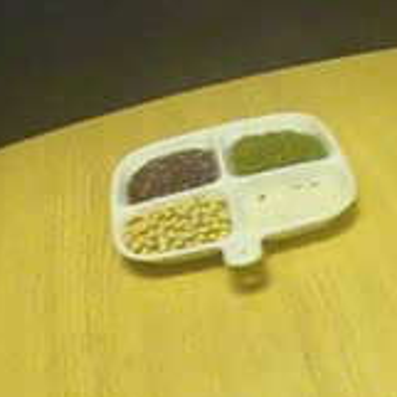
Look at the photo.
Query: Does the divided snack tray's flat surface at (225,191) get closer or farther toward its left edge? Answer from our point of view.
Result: farther
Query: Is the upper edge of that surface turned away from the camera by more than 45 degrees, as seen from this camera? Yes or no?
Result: yes
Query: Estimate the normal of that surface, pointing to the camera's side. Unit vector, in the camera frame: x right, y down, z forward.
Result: x=-0.25, y=-0.80, z=-0.54
